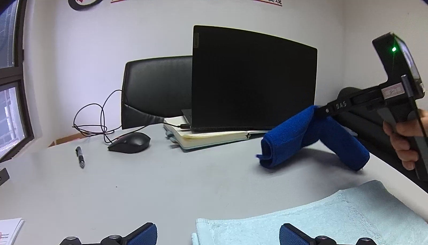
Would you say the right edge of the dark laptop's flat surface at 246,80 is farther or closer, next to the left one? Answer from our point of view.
farther

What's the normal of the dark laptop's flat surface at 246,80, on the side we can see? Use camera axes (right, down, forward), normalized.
x=0.26, y=0.21, z=-0.94

